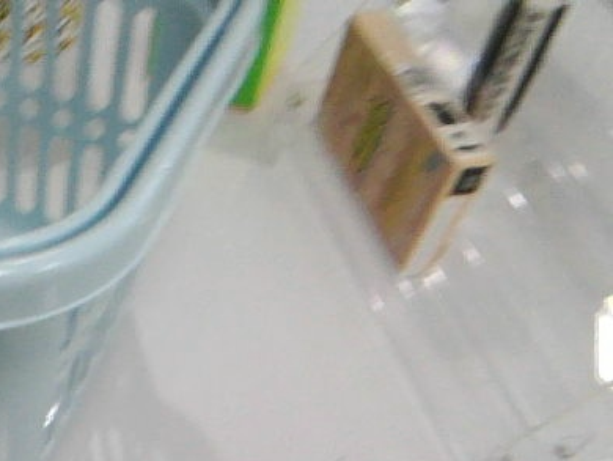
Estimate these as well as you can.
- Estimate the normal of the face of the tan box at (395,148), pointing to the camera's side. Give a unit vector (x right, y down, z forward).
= (-0.90, 0.03, -0.44)
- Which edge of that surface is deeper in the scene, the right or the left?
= left
